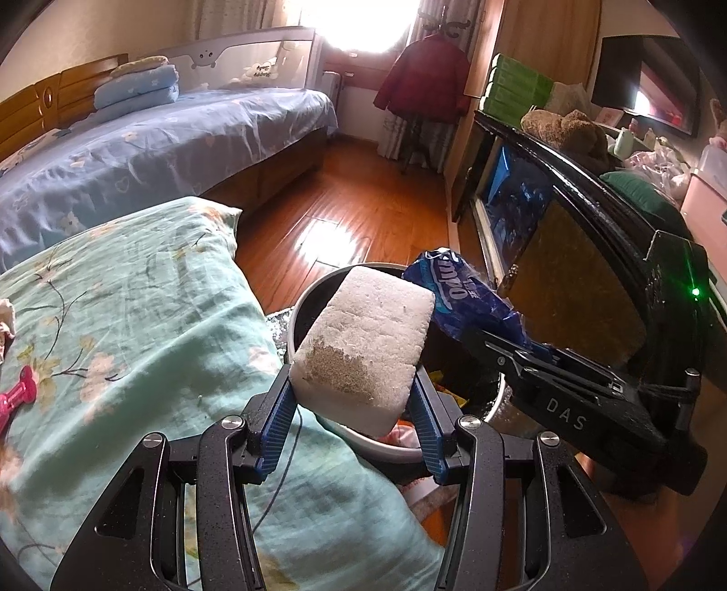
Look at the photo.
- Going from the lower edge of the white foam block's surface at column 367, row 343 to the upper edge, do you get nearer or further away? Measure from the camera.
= further away
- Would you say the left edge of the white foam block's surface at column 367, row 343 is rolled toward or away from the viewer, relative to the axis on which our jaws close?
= toward
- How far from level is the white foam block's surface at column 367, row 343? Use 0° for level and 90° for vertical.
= 5°
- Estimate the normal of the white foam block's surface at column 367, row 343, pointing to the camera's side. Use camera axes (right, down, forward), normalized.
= x=0.20, y=-0.74, z=-0.65
